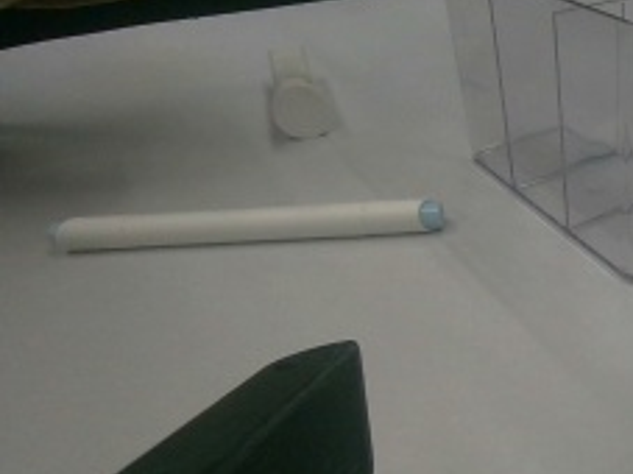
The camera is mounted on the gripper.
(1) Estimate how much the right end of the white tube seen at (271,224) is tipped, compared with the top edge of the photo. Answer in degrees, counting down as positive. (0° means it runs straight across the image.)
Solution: -4
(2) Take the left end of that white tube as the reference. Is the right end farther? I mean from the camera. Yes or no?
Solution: No
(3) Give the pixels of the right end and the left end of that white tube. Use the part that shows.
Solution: (442,214) and (50,238)
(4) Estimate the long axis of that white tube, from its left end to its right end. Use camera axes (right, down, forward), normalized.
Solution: x=0.93, y=-0.09, z=-0.36
